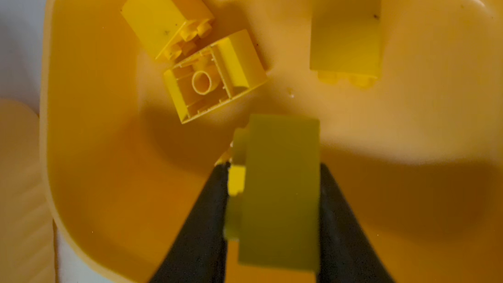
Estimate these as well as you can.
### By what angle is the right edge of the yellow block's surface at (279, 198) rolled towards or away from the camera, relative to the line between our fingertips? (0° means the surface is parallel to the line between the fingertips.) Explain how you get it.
Normal (right, down, forward): [-0.05, -0.26, -0.96]
Line between the fingertips: [1.00, 0.00, -0.05]
Result: 0°

